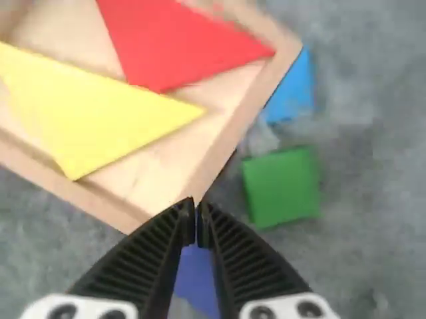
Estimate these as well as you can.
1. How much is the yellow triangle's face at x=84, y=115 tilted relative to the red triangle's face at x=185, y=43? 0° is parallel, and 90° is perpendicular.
4°
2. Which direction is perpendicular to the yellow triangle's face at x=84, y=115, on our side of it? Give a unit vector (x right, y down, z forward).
[0.10, 0.16, -0.98]
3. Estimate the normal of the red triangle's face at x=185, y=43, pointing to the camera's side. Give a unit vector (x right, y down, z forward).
[0.13, 0.11, -0.99]
